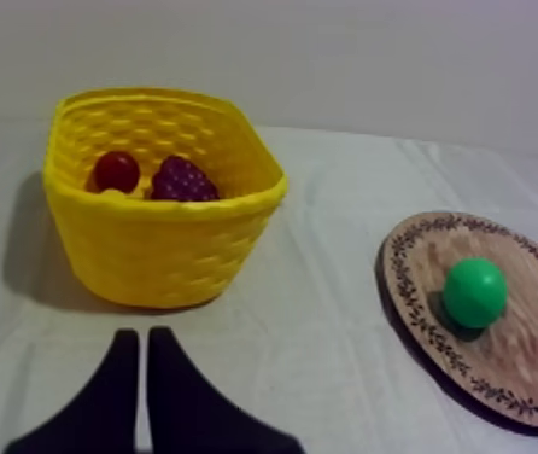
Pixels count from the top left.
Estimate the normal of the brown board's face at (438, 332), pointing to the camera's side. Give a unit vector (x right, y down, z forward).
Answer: (0.22, -0.79, -0.57)
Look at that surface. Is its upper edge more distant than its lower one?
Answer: yep
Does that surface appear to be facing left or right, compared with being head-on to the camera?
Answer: right
